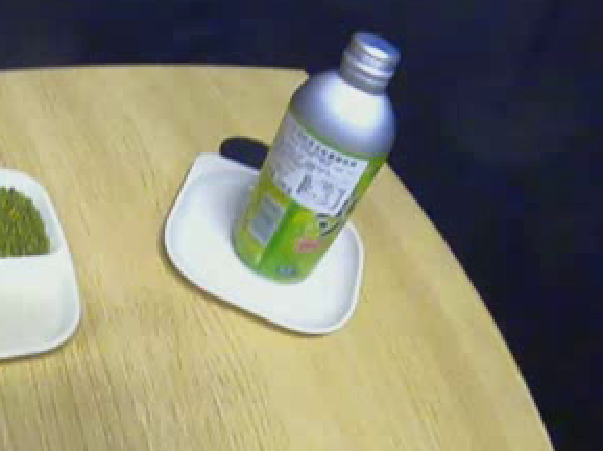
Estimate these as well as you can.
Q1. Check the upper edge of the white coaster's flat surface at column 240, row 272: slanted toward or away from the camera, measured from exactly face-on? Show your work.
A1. Normal (right, down, forward): [0.36, -0.68, -0.64]
Result: away from the camera

